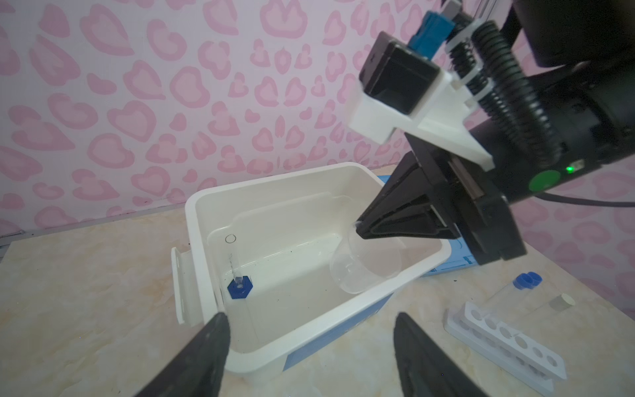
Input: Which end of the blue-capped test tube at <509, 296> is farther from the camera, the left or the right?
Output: the left end
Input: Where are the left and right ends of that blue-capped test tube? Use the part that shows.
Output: <484, 317> and <536, 273>
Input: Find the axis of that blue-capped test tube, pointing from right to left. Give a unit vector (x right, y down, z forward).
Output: (0.02, 0.73, 0.68)
